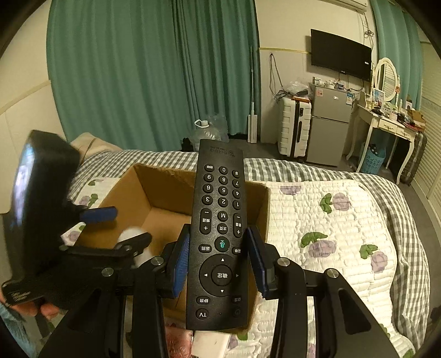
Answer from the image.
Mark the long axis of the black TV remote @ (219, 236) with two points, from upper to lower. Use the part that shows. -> (222, 140) and (215, 331)
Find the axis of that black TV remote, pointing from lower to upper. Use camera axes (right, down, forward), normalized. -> (0.03, -0.85, 0.52)
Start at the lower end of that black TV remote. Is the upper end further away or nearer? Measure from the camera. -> Further away
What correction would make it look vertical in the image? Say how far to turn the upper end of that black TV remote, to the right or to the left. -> Turn it 2° to the left
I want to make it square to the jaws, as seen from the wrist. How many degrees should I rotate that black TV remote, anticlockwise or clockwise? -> Turn it 2° anticlockwise
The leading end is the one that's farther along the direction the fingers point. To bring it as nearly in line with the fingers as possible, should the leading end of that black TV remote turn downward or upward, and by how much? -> Turn it 46° downward
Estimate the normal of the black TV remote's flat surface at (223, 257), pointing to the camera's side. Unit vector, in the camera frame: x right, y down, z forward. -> (0.29, -0.50, -0.82)
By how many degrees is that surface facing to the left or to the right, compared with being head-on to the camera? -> 18° to the right
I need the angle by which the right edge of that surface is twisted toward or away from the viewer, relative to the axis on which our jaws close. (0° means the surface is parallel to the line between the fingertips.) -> 17° away from the viewer
